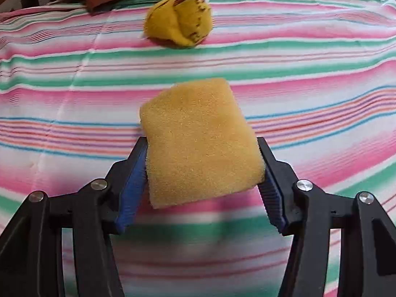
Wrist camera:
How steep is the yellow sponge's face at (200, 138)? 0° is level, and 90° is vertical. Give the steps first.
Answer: Normal (right, down, forward): x=-0.19, y=-0.38, z=-0.91
Up: x=-0.02, y=-0.51, z=-0.86
Result: 12 degrees
